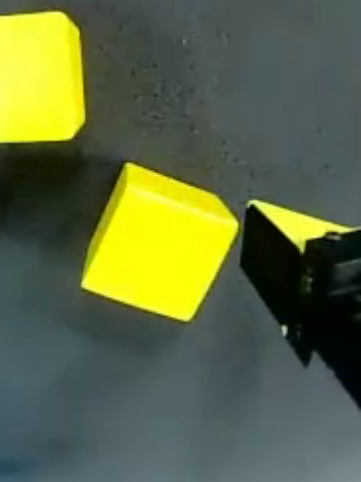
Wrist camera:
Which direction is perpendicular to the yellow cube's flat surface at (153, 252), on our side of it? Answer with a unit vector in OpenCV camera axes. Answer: [0.15, 0.33, -0.93]
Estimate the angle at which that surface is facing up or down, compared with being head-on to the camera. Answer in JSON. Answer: {"direction": "down", "degrees": 21}
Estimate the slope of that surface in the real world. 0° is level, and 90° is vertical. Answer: 2°
